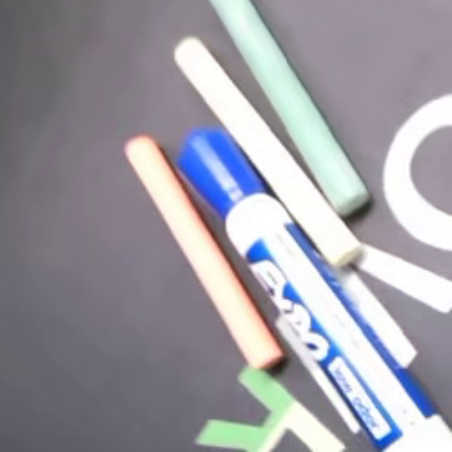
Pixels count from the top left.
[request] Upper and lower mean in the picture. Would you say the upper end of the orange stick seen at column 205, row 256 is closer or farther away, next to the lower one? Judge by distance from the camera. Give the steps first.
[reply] Ends: upper column 135, row 138; lower column 270, row 366
Axis, lower to upper (right, down, forward): (-0.47, -0.79, 0.41)
Result: Farther away.
